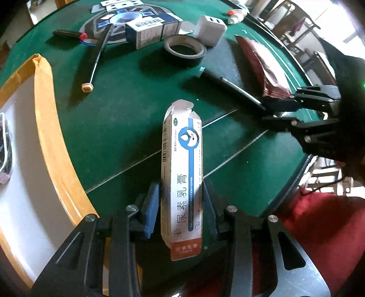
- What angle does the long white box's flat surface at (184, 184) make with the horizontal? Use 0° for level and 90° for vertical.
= 15°
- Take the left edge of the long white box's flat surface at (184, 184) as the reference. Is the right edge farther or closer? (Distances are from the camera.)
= Farther
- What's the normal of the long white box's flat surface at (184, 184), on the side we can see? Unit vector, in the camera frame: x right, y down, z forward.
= (0.44, -0.18, -0.88)
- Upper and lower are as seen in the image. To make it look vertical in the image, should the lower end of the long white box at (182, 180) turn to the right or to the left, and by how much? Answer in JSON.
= {"turn": "right", "degrees": 1}
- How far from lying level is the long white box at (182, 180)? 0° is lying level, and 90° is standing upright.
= 0°
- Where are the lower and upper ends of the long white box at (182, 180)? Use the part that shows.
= (181, 260) and (182, 99)
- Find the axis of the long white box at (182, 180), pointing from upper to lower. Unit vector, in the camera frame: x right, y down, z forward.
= (-0.01, 0.98, -0.20)
